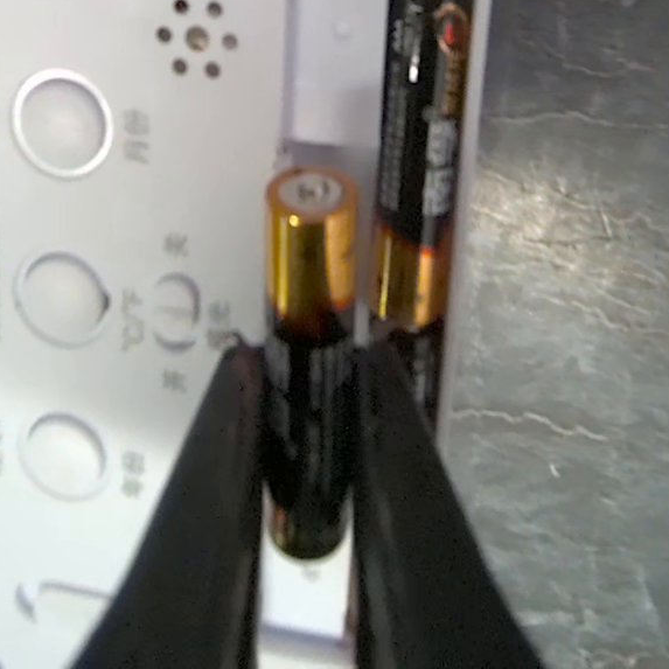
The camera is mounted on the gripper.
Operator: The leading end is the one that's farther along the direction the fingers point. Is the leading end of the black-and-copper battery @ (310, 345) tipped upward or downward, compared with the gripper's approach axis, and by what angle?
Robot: upward by 73 deg
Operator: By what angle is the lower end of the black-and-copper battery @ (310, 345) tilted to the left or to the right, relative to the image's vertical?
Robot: to the left by 1 deg
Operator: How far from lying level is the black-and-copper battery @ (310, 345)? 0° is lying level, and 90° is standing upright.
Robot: 1 deg
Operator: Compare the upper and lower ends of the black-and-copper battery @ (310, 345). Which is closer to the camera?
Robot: the upper end
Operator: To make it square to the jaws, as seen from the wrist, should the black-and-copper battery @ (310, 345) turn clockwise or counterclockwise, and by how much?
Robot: 0 deg
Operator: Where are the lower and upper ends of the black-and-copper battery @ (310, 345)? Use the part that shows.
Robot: (308, 558) and (313, 167)
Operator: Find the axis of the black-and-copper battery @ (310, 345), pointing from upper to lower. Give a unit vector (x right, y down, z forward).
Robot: x=-0.02, y=0.83, z=0.56
